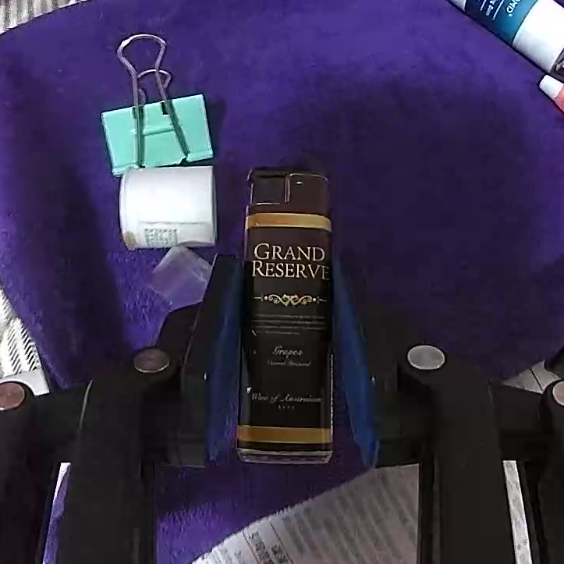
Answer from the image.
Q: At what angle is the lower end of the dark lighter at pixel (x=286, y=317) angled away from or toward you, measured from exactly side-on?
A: toward by 9°
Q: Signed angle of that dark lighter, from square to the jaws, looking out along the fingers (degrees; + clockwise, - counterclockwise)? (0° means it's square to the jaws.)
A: 0
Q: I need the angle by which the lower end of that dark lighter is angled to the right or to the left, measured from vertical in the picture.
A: 0°
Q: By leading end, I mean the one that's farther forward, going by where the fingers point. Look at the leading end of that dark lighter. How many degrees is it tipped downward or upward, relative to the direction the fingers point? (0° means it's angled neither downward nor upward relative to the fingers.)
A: up by 46°
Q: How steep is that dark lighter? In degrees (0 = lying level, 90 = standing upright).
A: 5°
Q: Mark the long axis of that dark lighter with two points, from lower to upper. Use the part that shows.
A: (x=286, y=463) and (x=285, y=168)
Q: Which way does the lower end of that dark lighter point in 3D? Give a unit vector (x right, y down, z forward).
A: (0.00, 0.98, -0.21)
